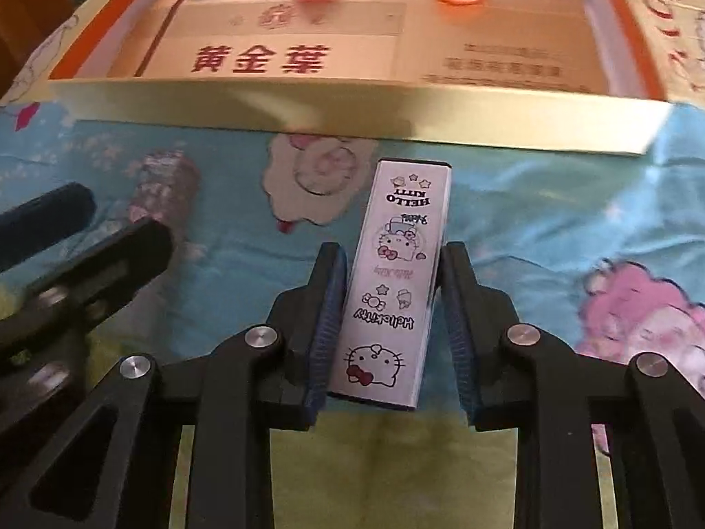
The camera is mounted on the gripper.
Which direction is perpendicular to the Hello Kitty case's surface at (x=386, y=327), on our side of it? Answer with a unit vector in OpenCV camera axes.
[-0.13, -0.33, -0.94]
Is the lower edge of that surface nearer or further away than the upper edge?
Nearer
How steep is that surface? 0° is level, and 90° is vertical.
2 deg
